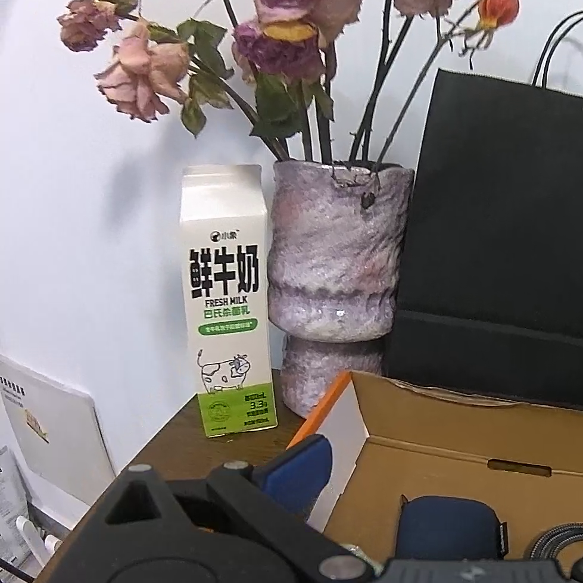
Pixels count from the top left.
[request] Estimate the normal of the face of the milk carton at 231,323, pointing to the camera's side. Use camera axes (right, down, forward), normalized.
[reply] [0.21, 0.30, -0.93]
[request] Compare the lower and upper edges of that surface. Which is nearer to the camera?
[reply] The upper edge
